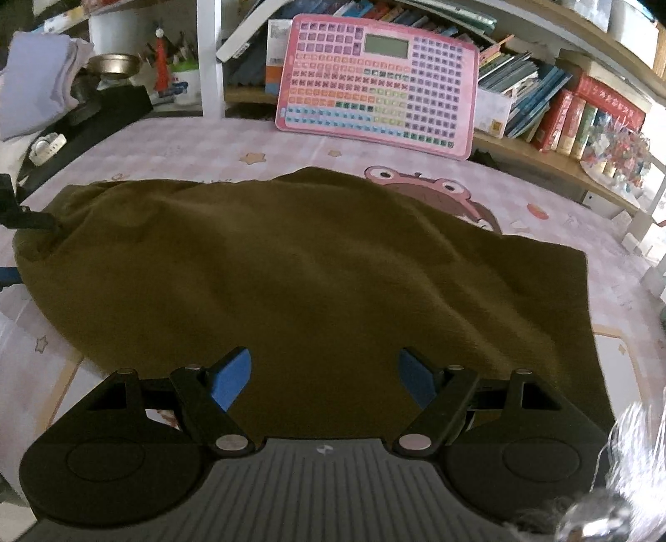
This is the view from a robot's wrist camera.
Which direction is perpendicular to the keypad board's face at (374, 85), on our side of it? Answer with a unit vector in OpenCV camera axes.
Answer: (-0.04, 0.39, -0.92)
